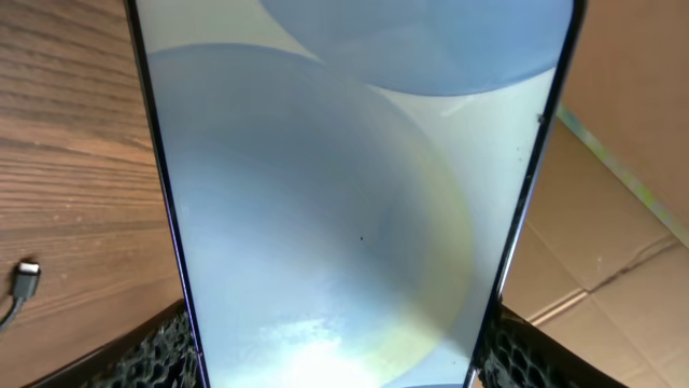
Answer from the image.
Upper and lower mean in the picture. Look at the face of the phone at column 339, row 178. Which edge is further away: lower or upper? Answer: lower
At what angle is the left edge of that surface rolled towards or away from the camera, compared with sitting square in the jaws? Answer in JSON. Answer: {"direction": "none", "degrees": 0}
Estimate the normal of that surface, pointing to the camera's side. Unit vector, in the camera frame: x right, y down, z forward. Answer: (0.00, 0.40, -0.92)
